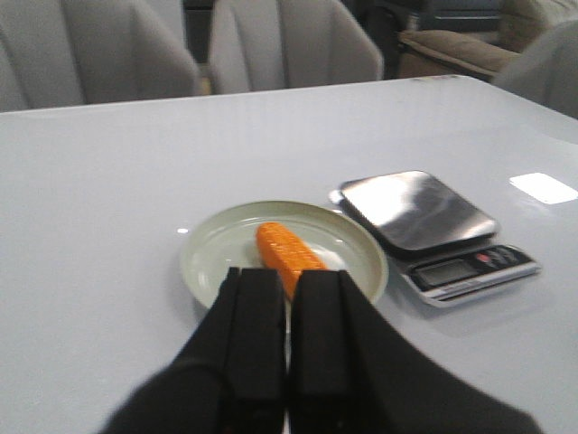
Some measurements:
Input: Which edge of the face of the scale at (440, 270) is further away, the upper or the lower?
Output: upper
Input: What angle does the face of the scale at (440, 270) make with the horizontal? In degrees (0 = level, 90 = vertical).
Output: 7°
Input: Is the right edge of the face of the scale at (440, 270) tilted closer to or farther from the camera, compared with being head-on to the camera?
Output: farther
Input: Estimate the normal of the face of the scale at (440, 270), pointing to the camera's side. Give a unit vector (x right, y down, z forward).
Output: (0.10, -0.76, -0.64)
